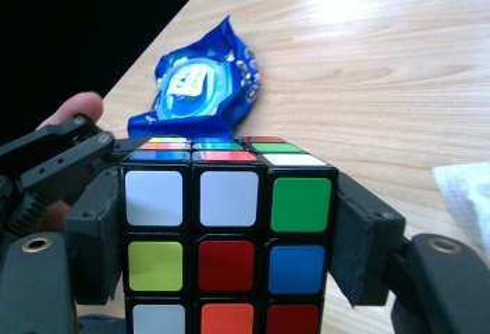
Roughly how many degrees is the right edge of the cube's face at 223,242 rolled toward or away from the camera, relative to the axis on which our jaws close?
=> 2° away
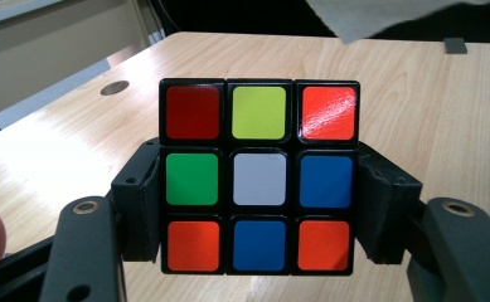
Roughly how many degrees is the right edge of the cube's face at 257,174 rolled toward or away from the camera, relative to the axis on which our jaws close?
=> 1° toward
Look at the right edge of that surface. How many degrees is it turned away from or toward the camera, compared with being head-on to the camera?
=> 6° away
